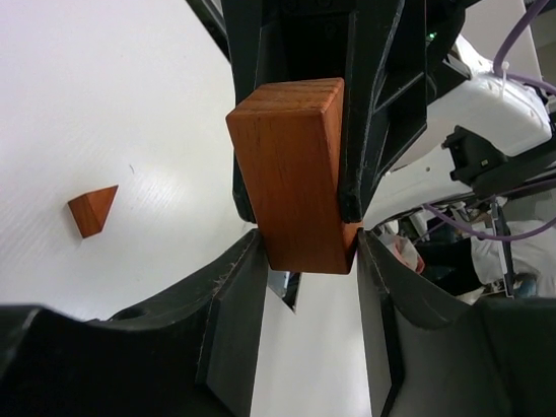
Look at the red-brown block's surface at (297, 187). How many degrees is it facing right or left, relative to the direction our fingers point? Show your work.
Normal (right, down, forward): (-0.25, 0.58, -0.77)
Fingers: (0.07, -0.80, 0.60)
Result: 10° left
